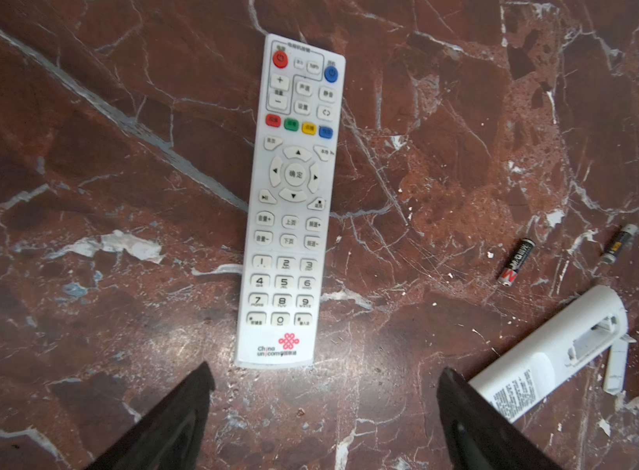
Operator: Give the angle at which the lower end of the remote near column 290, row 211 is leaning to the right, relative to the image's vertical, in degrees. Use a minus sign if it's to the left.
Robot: -5
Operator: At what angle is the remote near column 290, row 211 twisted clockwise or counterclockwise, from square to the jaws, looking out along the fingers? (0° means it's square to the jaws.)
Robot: CW by 7 degrees
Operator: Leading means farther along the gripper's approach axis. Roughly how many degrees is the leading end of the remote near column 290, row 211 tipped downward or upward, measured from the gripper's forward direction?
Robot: up by 66 degrees
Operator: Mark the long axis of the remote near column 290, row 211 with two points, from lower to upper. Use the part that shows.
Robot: column 275, row 369 and column 306, row 41
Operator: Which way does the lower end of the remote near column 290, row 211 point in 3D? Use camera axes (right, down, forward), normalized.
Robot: x=-0.10, y=0.99, z=0.04
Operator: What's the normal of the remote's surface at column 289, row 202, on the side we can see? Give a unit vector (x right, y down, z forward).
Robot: x=0.26, y=0.07, z=-0.96
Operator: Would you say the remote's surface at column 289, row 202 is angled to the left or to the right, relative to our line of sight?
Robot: right
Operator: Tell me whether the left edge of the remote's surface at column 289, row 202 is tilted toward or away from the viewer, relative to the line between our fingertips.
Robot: toward
